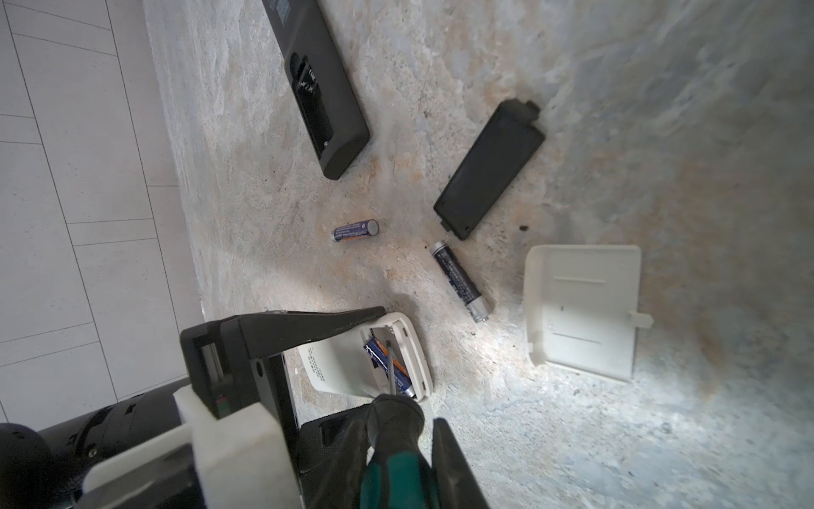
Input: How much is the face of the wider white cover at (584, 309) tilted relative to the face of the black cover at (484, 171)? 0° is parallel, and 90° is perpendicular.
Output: 2 degrees
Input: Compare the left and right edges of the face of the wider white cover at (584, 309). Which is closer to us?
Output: right
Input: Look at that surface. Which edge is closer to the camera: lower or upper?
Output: upper
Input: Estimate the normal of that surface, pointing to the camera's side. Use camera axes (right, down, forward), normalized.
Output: (-0.65, 0.15, -0.75)
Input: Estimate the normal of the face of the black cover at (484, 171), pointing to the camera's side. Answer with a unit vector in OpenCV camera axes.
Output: (-0.67, 0.17, -0.73)
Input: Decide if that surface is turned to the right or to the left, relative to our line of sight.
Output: left
